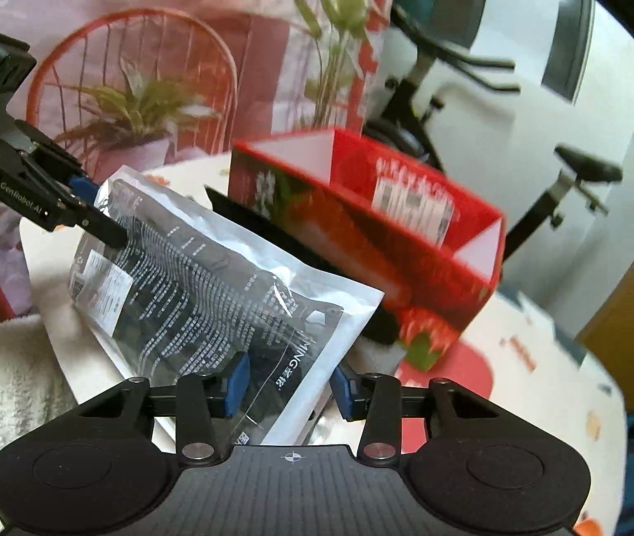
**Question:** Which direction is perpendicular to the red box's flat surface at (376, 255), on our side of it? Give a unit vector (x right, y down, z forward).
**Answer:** [-0.56, 0.41, -0.72]

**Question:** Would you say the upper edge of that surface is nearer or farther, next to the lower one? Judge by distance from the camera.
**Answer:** nearer

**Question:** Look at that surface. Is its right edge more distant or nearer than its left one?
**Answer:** nearer

